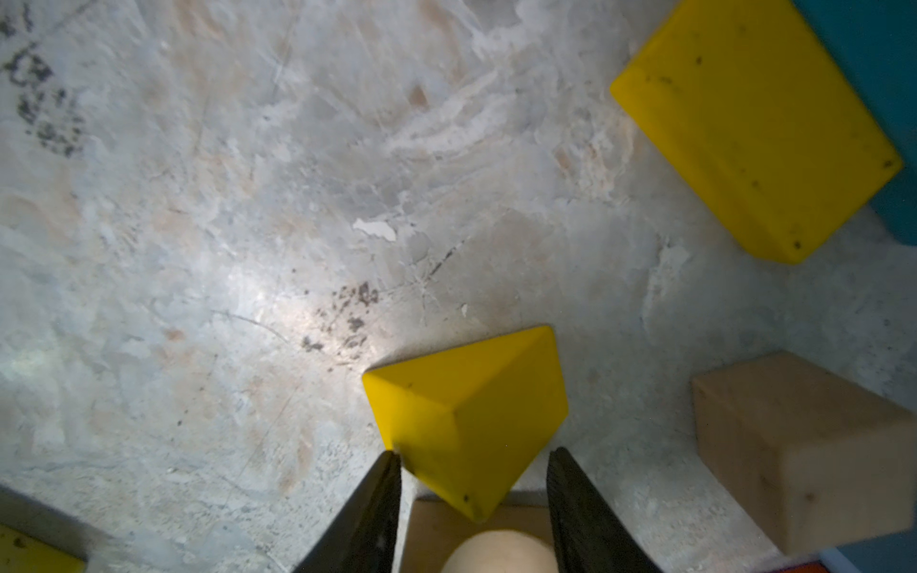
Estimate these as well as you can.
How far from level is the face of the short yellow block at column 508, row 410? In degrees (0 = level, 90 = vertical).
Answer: 38 degrees
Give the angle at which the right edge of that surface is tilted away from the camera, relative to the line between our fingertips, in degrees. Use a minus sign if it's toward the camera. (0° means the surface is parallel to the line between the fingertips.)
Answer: 38
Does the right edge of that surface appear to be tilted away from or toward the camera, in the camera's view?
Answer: away from the camera
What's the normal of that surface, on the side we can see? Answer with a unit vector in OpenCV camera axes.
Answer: x=0.60, y=0.04, z=-0.80
